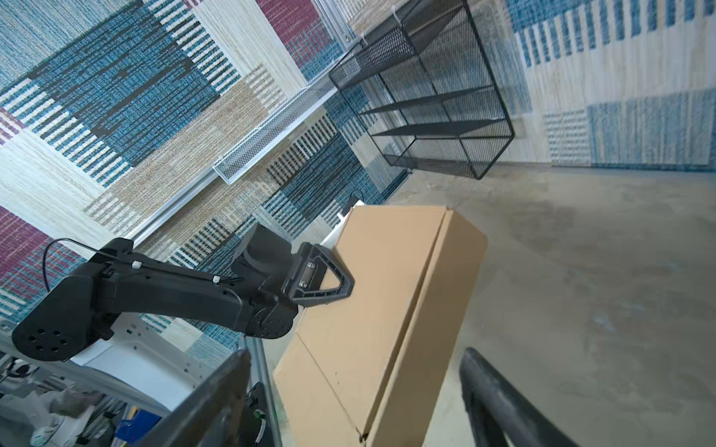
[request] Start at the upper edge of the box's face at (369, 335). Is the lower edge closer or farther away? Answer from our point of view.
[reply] closer
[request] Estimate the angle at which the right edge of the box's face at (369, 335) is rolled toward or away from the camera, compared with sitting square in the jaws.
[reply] toward the camera by 51°
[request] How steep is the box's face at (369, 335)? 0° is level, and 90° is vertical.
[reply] 18°
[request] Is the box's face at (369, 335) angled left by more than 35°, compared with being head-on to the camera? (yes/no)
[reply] yes
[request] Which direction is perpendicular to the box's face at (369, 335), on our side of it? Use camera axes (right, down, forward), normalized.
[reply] [-0.77, -0.44, -0.47]
